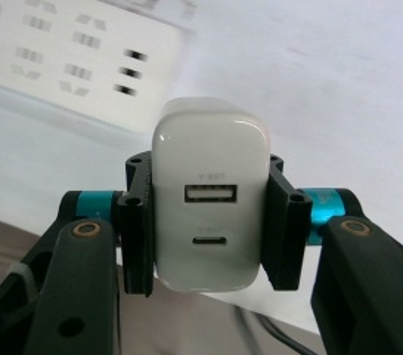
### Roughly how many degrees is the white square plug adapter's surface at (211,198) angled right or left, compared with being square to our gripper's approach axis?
right by 2 degrees

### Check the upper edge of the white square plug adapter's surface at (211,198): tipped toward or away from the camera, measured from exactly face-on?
toward the camera

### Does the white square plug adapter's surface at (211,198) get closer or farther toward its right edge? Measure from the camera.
farther

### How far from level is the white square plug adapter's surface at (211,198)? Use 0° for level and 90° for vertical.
7 degrees

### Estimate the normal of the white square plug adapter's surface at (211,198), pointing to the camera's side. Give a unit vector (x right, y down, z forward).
[0.13, 0.27, -0.95]

